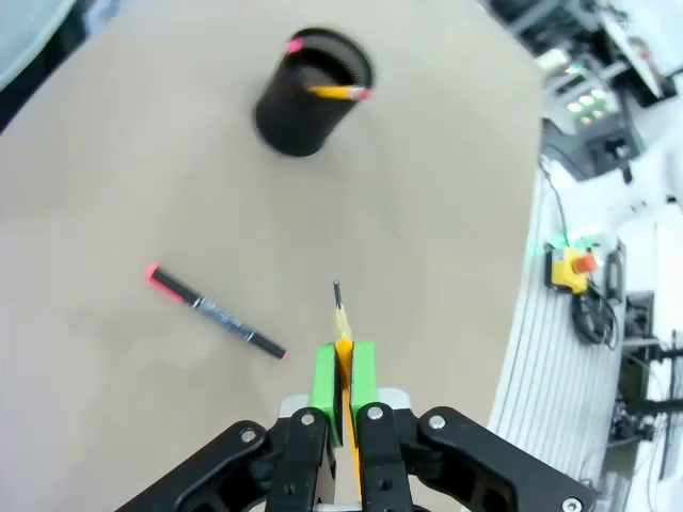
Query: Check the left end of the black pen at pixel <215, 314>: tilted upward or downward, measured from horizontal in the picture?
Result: Upward.
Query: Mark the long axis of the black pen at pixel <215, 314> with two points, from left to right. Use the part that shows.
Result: <146, 269> and <286, 356>
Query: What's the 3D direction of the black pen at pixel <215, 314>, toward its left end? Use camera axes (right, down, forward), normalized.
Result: (-0.80, -0.54, -0.24)
